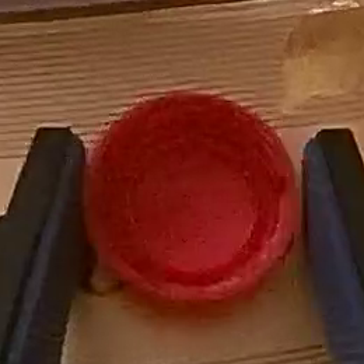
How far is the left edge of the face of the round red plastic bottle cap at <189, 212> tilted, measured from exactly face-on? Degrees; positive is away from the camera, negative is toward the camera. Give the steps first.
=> Normal (right, down, forward): (-0.01, -0.22, -0.97)
Result: 0
